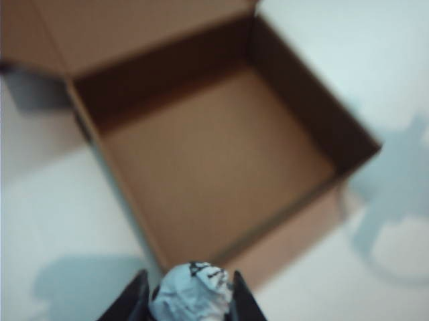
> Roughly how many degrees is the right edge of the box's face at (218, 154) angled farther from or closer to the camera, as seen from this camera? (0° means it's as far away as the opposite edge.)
7 degrees farther from the camera
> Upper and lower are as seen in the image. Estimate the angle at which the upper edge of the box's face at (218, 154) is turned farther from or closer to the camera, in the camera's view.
26 degrees farther from the camera
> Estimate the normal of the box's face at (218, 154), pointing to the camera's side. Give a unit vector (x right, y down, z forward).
(0.10, -0.41, -0.91)
